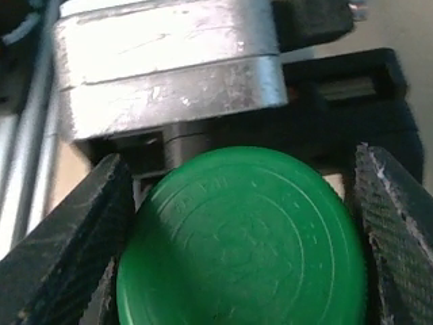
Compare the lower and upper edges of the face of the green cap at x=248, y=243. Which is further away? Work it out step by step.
Normal (right, down, forward): (-0.08, -0.28, -0.96)
Result: upper
